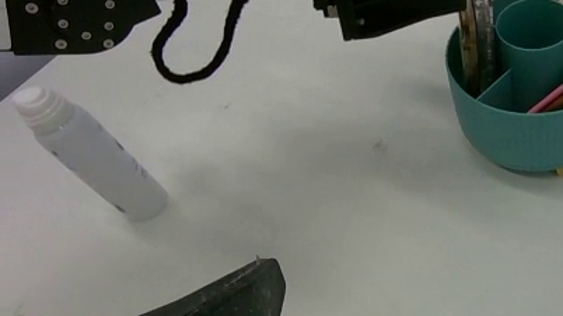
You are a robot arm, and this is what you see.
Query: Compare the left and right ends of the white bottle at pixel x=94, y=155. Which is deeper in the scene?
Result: right
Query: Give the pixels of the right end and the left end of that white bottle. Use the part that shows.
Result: x=157, y=215 and x=22, y=88
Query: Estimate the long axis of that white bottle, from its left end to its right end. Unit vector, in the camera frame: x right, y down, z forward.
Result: [0.38, 0.62, 0.69]
